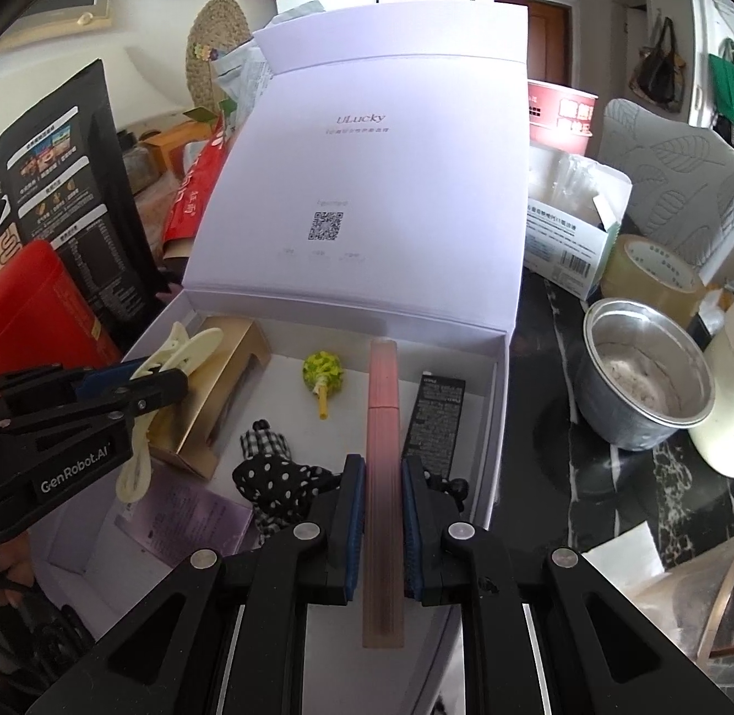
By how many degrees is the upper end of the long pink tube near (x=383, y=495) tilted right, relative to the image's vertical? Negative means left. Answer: 0
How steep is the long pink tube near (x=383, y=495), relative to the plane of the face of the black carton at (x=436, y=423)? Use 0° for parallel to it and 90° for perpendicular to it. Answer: 2 degrees
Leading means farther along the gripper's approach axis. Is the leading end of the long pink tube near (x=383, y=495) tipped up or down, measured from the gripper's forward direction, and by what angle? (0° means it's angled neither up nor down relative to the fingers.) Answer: up by 34 degrees
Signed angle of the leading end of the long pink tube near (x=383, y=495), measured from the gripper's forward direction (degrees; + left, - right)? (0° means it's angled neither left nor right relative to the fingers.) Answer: 0
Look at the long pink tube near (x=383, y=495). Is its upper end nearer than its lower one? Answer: no
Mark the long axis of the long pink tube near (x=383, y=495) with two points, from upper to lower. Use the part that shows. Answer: (x=384, y=339) and (x=382, y=649)
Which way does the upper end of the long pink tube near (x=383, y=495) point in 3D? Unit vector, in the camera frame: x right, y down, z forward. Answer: x=0.04, y=-0.72, z=0.70
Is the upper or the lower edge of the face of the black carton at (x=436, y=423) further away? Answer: upper
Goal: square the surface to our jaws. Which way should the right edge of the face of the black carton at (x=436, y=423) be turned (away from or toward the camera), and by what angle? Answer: turn it away from the camera by 5 degrees
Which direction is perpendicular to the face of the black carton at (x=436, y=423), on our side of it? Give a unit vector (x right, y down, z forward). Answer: x=-0.13, y=-0.66, z=-0.74
